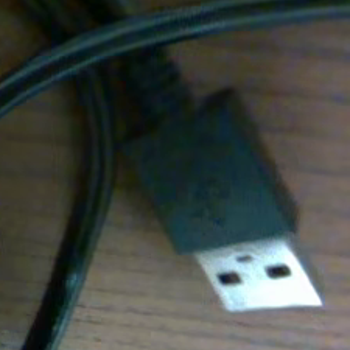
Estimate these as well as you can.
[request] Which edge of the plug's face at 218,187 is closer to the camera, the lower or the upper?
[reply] the upper edge
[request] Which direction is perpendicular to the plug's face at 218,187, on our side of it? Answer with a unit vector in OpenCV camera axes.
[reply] [-0.05, 0.27, -0.96]
